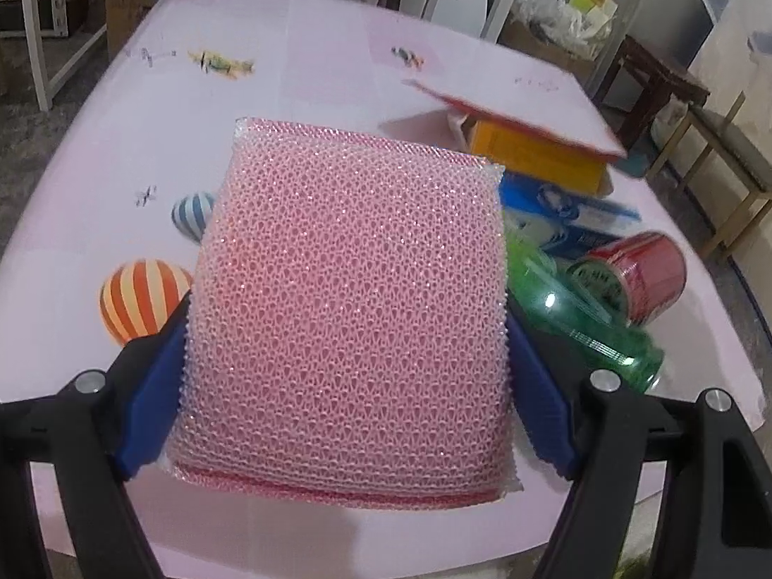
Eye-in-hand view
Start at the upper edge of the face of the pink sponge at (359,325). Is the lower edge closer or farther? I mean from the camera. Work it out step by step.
Normal (right, down, forward): [0.16, -0.30, -0.94]
Result: closer
